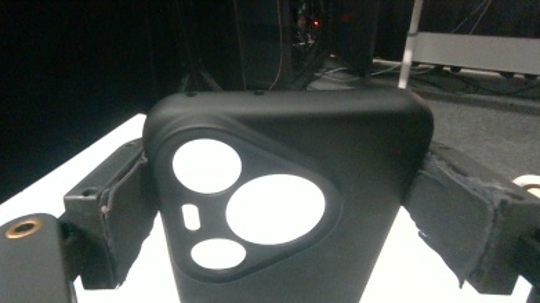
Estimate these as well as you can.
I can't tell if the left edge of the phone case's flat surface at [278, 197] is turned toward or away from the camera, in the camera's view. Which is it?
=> toward
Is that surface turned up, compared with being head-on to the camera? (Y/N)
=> N
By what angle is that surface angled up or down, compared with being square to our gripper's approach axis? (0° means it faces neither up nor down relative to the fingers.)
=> down by 6°
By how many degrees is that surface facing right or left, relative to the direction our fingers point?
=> right by 3°
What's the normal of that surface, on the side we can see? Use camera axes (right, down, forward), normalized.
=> x=0.11, y=0.44, z=-0.89
